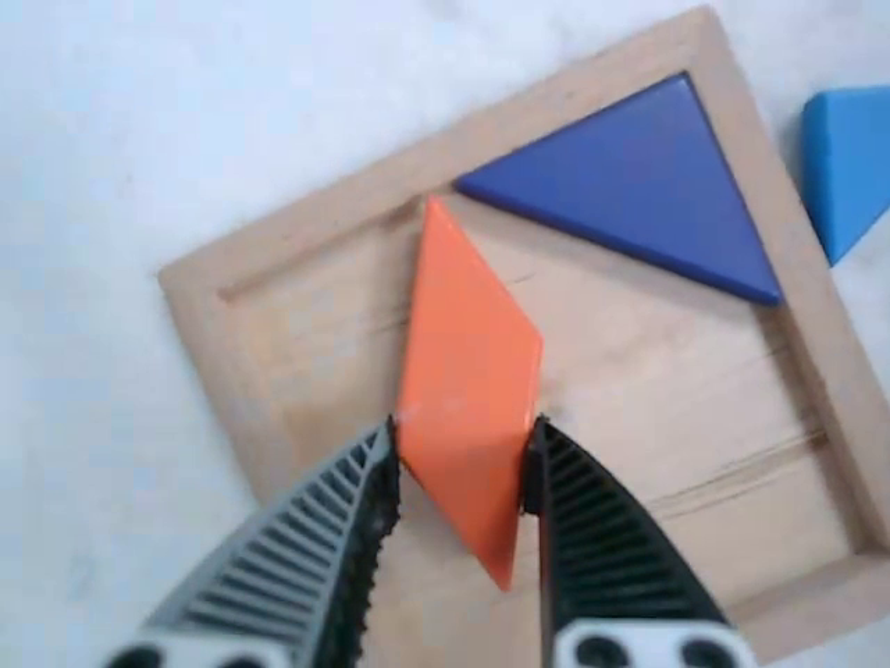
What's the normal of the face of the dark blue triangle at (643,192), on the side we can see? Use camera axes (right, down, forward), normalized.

x=-0.05, y=0.02, z=-1.00

